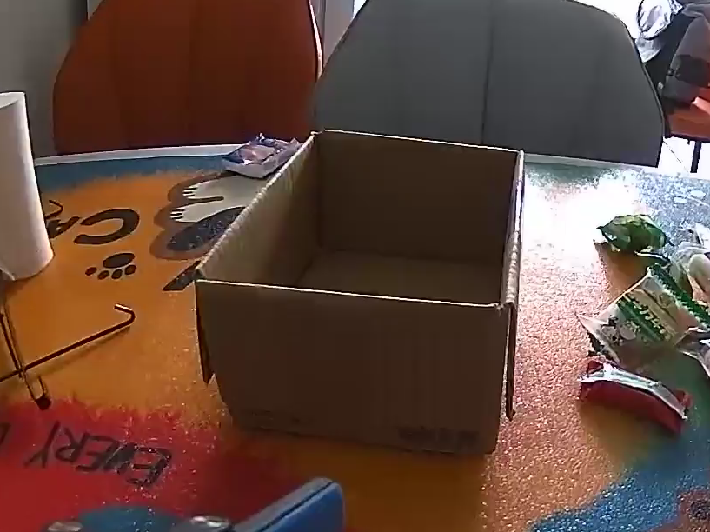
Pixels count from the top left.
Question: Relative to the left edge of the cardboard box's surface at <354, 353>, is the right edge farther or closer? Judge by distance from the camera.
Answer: Closer

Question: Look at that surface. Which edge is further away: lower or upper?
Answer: Lower

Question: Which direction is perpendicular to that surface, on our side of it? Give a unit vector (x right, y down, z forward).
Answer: x=-0.24, y=0.53, z=-0.82

